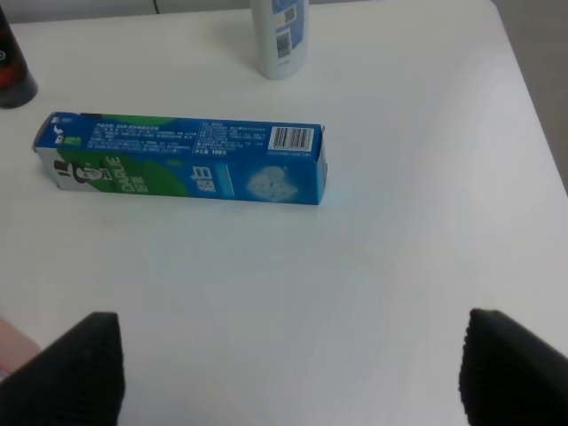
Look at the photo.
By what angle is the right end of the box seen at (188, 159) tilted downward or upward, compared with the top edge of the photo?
2° downward
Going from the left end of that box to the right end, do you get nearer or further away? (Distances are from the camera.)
nearer
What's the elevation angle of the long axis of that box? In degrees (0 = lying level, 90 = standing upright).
2°
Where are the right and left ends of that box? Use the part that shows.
(327, 163) and (34, 153)
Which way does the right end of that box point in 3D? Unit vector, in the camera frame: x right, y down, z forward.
(0.99, 0.05, -0.16)
